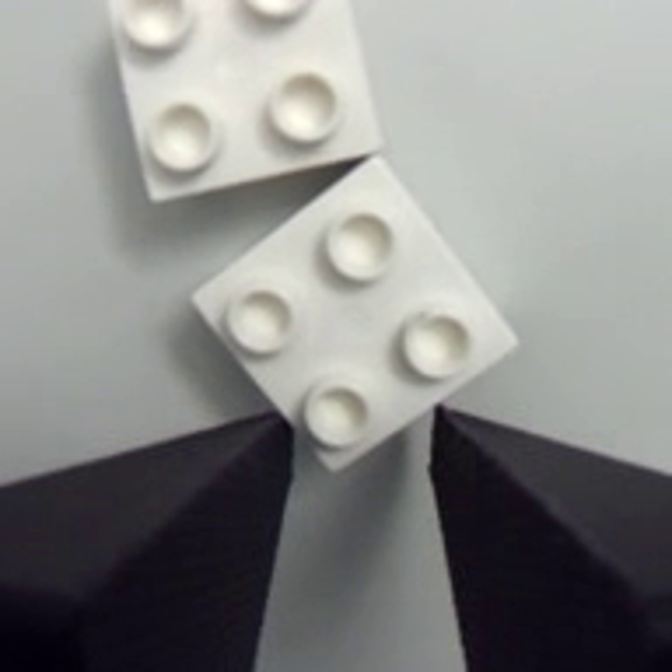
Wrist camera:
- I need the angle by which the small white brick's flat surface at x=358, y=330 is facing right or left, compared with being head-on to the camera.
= 3° left
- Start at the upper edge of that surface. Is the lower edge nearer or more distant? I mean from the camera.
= More distant
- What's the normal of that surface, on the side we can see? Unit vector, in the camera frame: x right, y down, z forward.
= x=-0.08, y=0.26, z=-0.96
